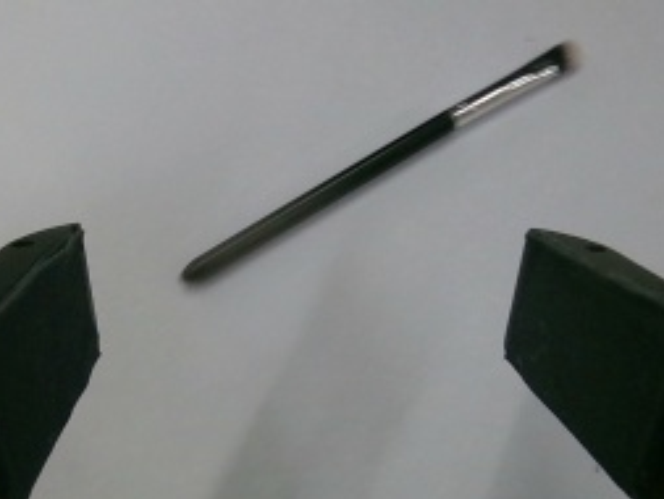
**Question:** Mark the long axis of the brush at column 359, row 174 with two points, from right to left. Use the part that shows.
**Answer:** column 570, row 51 and column 183, row 278

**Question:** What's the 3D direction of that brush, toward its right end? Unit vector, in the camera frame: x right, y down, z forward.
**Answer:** [0.82, -0.49, 0.28]

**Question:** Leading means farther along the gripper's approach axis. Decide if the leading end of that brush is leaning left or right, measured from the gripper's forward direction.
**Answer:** Right

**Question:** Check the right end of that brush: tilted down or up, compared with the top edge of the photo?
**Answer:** Up

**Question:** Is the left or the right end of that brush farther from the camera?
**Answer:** The right end

